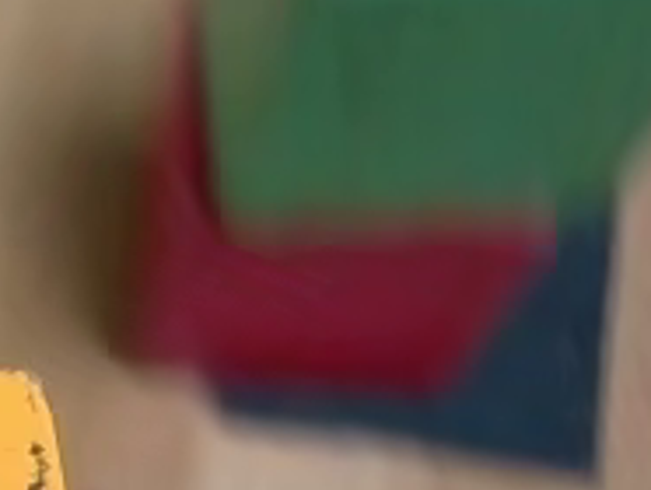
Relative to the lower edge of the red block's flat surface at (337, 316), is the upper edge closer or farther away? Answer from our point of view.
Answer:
Closer.
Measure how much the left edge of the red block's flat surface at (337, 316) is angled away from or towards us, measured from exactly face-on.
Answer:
Away by 4°.
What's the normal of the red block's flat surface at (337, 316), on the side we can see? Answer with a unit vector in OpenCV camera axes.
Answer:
[-0.03, 0.83, -0.56]
